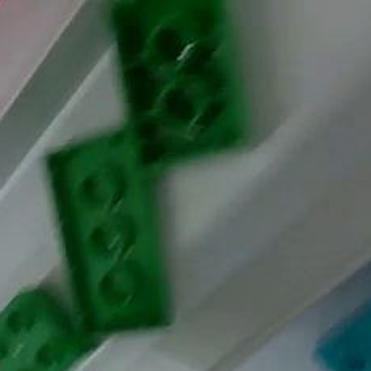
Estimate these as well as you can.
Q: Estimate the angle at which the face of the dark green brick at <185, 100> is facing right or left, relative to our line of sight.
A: 12° left.
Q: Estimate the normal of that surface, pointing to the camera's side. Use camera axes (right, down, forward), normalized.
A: [-0.20, 0.00, -0.98]
